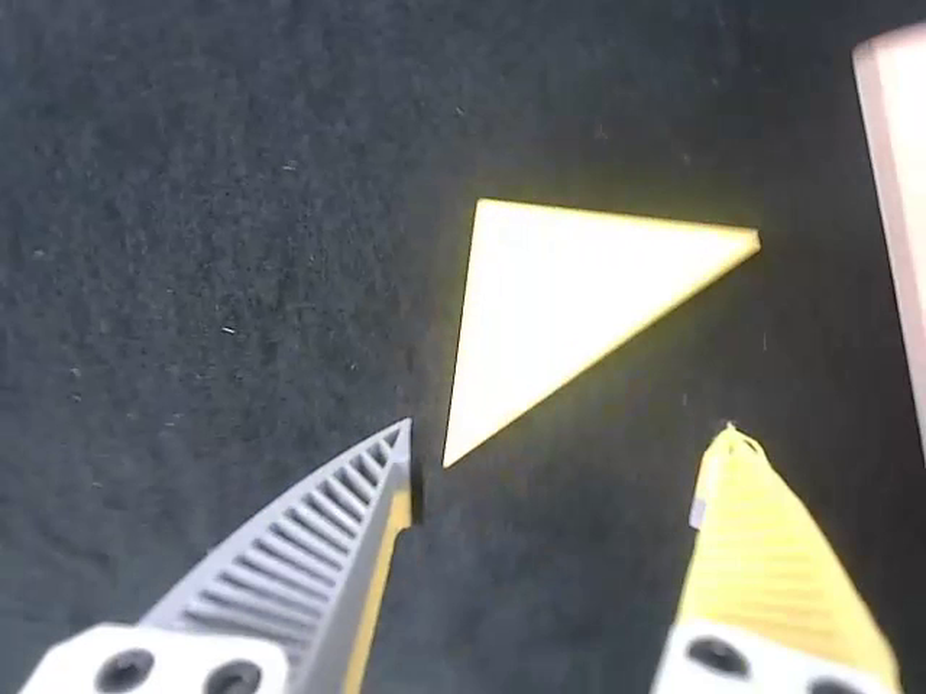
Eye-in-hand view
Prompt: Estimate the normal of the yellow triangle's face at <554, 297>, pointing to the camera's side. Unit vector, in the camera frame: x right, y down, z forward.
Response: x=-0.03, y=0.20, z=-0.98

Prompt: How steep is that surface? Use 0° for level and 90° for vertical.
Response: 0 degrees

